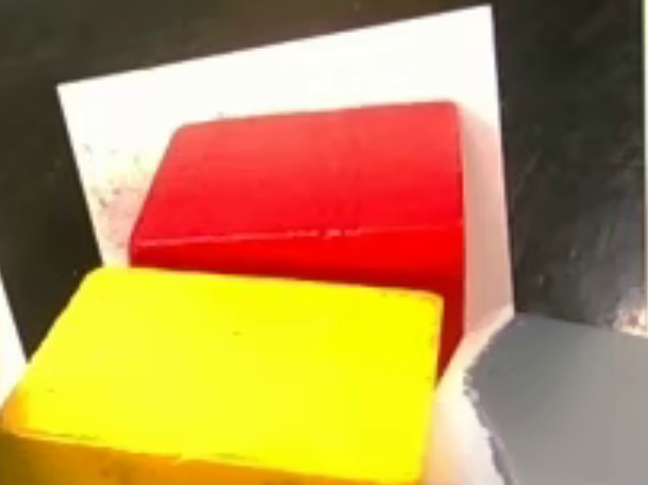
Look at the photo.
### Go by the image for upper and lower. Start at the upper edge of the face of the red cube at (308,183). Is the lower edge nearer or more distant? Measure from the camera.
Nearer

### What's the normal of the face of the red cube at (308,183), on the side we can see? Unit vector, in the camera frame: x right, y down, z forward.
(-0.06, -0.89, -0.45)

